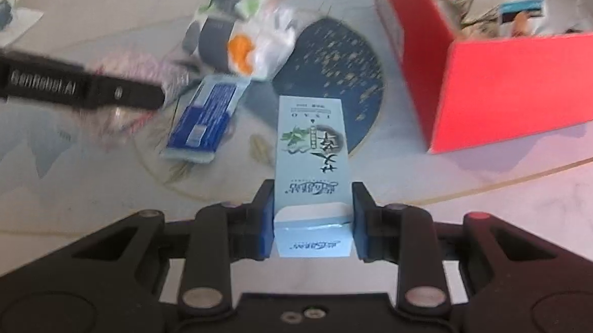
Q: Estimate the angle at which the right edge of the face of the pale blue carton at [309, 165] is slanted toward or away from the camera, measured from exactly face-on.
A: 3° away from the camera
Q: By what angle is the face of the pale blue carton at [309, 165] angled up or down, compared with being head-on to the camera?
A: 39° up
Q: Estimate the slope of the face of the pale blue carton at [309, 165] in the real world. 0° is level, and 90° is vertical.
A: 12°
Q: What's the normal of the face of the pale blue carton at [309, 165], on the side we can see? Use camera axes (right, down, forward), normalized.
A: [0.01, -0.63, -0.77]
